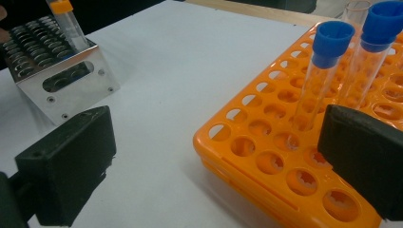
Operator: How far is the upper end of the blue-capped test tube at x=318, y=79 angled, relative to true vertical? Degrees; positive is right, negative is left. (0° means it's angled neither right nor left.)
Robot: 2
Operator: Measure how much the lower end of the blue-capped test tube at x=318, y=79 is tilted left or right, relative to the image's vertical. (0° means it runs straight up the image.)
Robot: Left by 19 deg
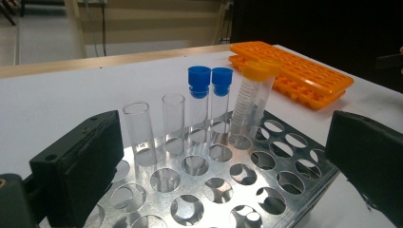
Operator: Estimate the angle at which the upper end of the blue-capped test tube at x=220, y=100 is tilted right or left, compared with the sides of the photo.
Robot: Right by 2 deg
